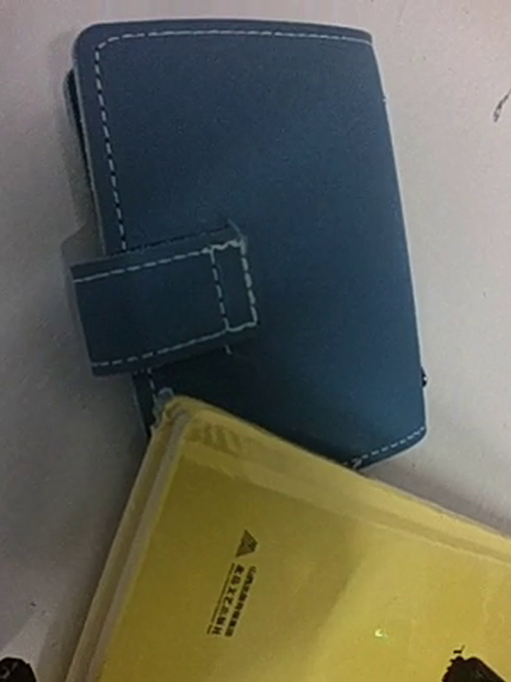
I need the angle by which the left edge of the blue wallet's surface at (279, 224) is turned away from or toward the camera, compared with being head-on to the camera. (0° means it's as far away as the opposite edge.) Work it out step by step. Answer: Normal (right, down, forward): (0.54, 0.03, -0.84)
Result: Toward by 35 deg
